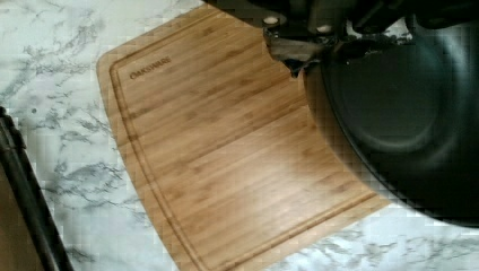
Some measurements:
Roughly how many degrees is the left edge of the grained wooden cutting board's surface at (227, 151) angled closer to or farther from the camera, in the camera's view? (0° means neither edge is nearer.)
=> Farther by 4°
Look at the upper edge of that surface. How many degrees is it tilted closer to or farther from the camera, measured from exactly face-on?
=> Farther by 3°
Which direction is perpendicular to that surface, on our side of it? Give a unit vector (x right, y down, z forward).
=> (-0.04, -0.10, -0.99)
